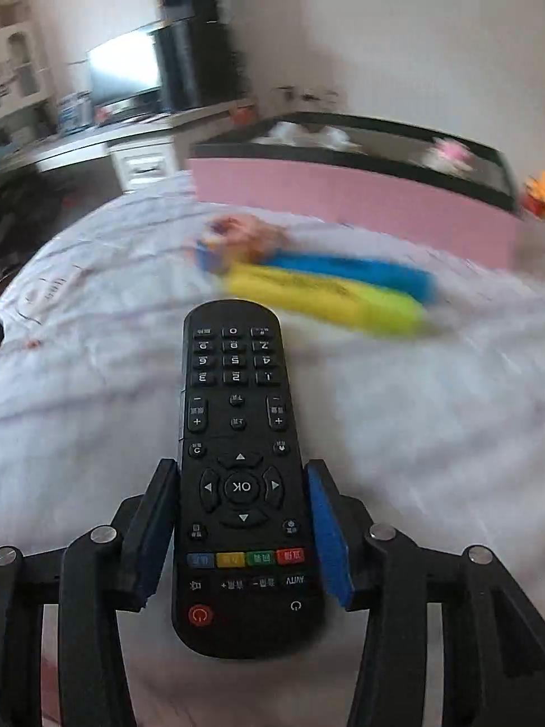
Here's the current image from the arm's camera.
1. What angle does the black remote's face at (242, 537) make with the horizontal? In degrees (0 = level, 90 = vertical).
7°.
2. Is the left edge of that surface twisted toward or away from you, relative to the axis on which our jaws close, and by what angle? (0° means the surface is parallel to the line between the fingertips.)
0°.
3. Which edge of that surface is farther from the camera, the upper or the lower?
Upper.
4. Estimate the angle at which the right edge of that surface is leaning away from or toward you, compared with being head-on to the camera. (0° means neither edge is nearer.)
1° away.
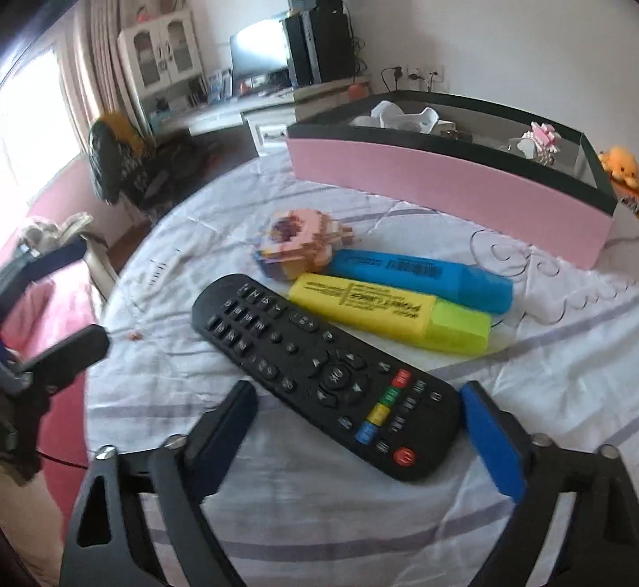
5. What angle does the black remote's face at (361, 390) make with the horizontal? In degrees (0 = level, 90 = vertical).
4°.
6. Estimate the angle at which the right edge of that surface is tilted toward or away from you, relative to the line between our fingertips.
5° toward.
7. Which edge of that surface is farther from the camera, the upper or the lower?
Upper.
